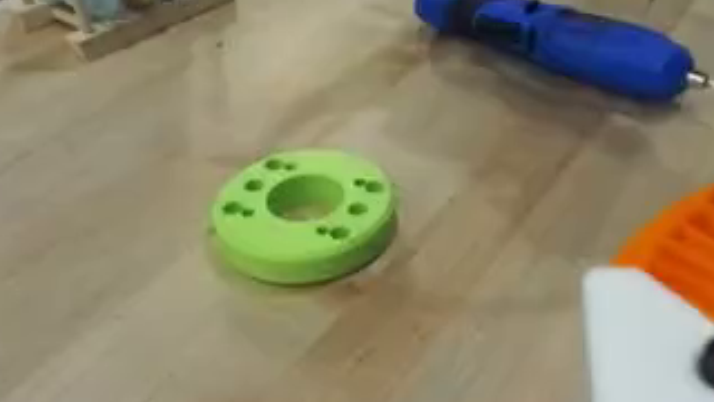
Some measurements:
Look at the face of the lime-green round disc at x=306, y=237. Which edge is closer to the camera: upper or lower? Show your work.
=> Normal (right, down, forward): x=-0.09, y=-0.78, z=-0.62
Result: the lower edge
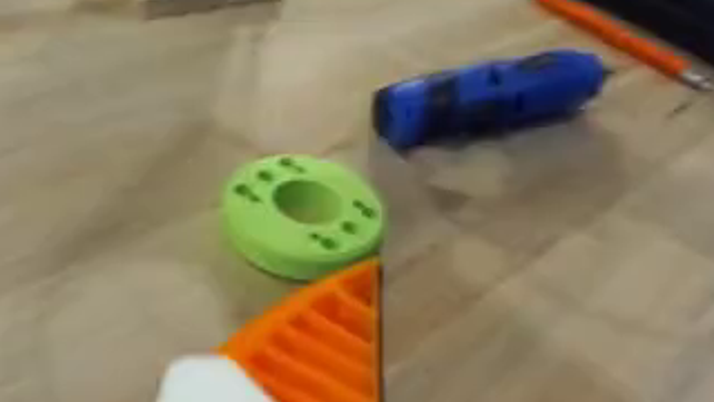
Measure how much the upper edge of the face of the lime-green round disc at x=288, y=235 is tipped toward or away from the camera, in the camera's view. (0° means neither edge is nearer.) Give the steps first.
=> Normal (right, down, forward): x=0.22, y=-0.76, z=-0.61
Result: 48° away from the camera
